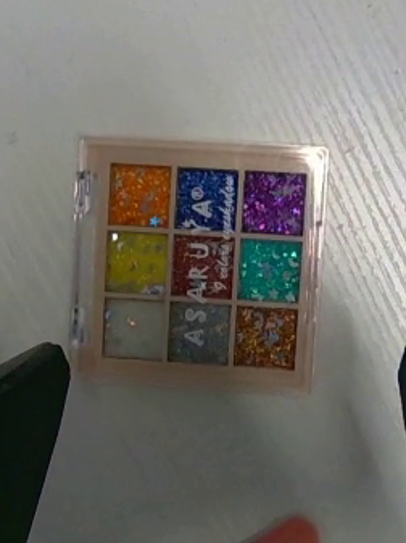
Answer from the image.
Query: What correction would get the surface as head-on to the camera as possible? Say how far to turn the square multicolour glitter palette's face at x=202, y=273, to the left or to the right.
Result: Turn it 8° to the right
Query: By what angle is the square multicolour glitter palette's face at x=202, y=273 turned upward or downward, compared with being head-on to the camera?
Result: 3° downward
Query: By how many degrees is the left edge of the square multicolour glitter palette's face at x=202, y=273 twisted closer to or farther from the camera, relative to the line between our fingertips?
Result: 3° farther from the camera
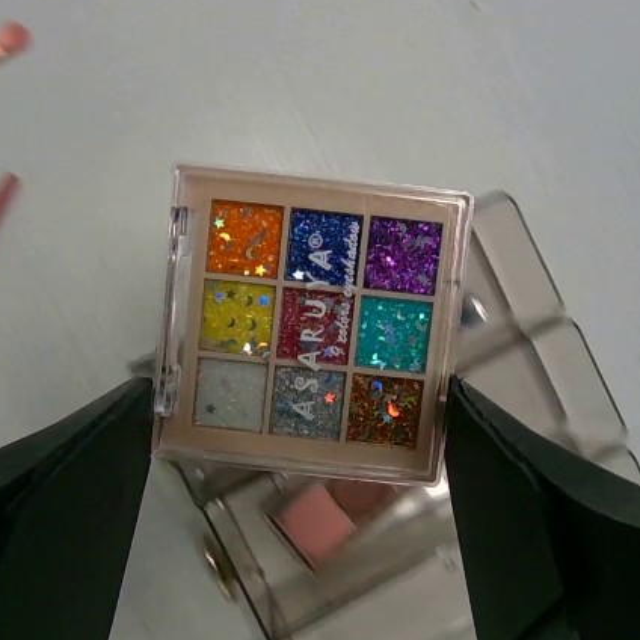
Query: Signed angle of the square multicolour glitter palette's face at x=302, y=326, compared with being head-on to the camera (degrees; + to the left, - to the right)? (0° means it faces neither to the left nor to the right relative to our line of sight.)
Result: -3
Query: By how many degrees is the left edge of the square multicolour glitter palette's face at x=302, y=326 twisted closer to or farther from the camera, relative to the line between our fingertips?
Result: 5° closer to the camera
